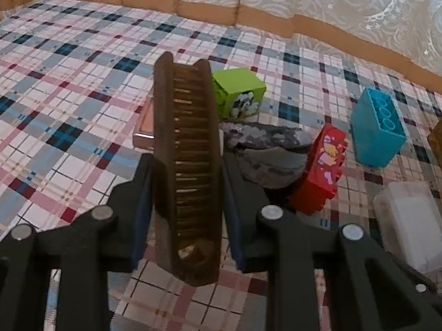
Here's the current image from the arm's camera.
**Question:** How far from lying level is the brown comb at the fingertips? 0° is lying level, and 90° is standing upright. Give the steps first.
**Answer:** Ends: lower (189, 286); upper (182, 51)
Axis, upper to lower (right, down, forward): (0.05, 1.00, -0.03)
Up: (0.18, -0.60, -0.78)
Result: 34°

